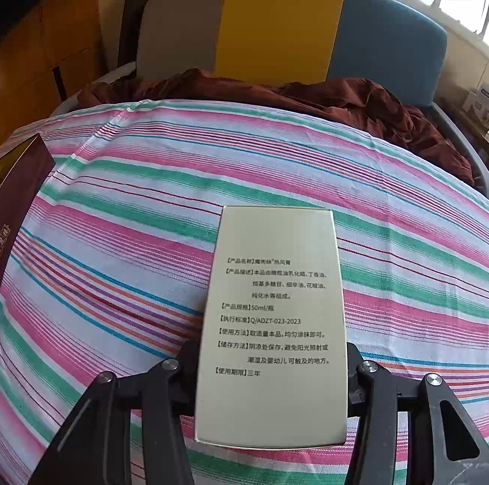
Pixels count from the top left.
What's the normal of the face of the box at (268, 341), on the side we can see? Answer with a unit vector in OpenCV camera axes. (-0.08, -0.53, -0.85)
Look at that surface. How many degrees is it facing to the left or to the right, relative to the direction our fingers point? 0°.
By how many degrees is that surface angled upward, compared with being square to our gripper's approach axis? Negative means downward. 42
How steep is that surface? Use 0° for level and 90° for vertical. 6°.
